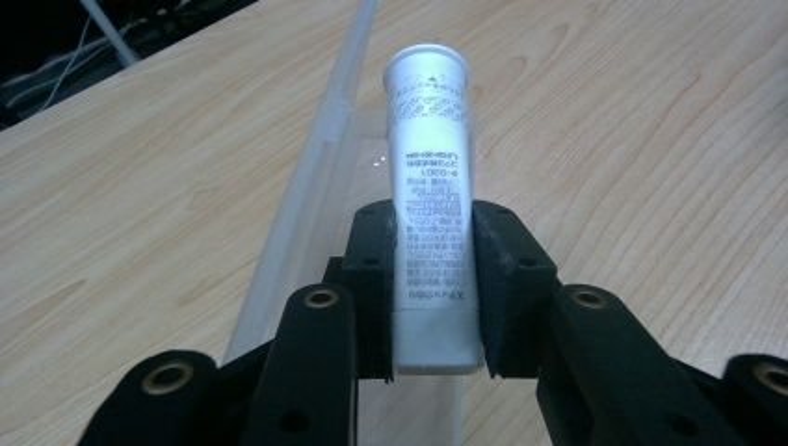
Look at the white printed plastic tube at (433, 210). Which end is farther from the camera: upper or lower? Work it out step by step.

Ends: upper (426, 44); lower (441, 372)
Axis, lower to upper (right, down, forward): x=-0.01, y=-0.94, z=0.35
Result: Upper.

